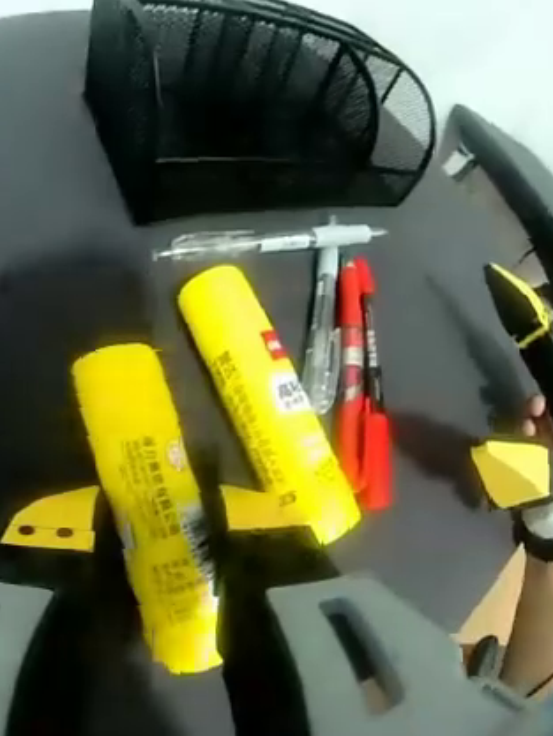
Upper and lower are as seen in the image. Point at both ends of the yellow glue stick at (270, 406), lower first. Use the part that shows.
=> (332, 541) and (200, 274)
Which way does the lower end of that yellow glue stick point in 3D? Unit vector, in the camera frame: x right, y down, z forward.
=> [0.47, 0.87, -0.14]
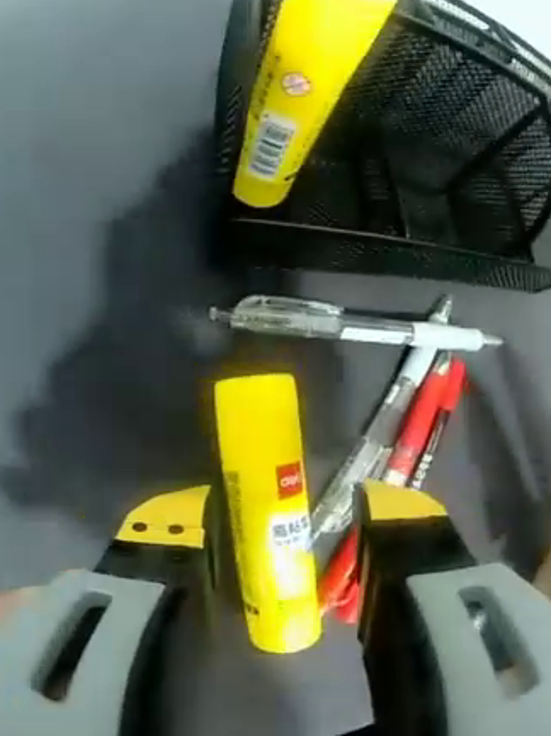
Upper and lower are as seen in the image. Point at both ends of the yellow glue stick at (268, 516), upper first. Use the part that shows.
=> (257, 375) and (283, 652)
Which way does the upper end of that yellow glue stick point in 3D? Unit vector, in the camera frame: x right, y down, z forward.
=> [-0.07, -0.99, 0.09]
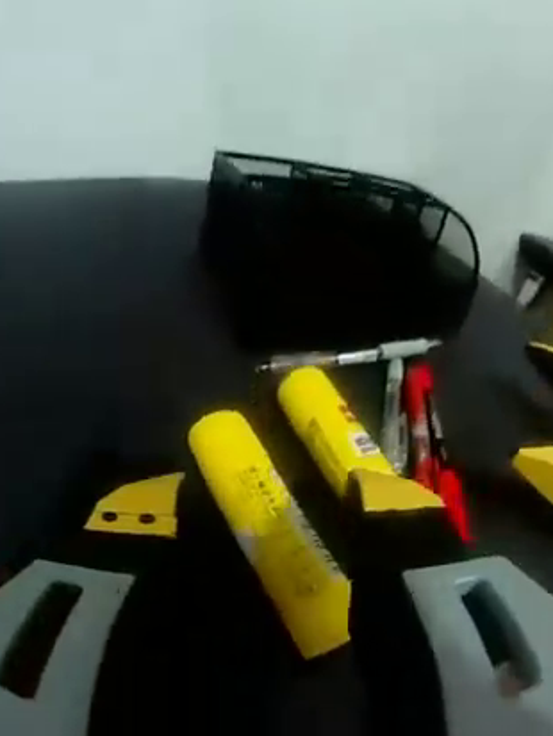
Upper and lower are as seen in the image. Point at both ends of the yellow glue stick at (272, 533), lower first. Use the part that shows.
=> (343, 644) and (209, 415)
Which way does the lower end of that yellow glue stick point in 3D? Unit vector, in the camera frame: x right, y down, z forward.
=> [0.47, 0.66, -0.59]
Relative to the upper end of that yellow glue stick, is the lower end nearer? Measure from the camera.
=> yes
